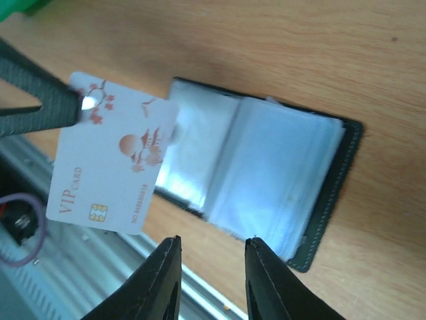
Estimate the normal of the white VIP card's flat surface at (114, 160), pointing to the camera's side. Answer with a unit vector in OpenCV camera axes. [0.18, 0.37, -0.91]
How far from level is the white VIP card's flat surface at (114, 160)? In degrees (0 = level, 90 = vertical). 46°
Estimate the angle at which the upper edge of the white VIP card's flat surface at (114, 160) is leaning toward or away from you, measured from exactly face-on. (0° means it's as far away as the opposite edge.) toward me by 22°
